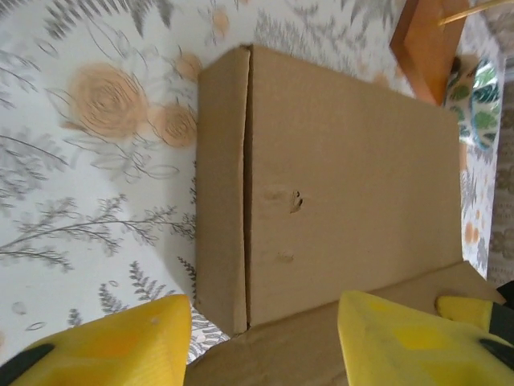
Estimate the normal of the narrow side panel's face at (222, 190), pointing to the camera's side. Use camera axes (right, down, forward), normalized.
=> x=-0.81, y=0.00, z=-0.59
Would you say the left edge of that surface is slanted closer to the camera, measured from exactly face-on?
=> no
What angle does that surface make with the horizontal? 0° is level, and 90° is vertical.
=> 87 degrees
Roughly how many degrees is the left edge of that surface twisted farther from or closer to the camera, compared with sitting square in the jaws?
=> farther by 53 degrees
